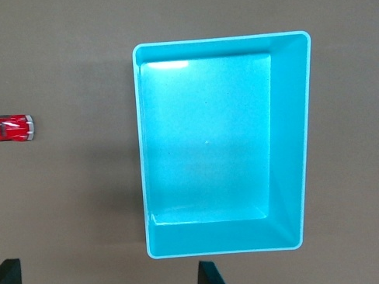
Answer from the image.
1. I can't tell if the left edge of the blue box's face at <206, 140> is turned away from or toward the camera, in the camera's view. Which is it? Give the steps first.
Normal (right, down, forward): x=0.16, y=0.14, z=-0.98
Result: toward
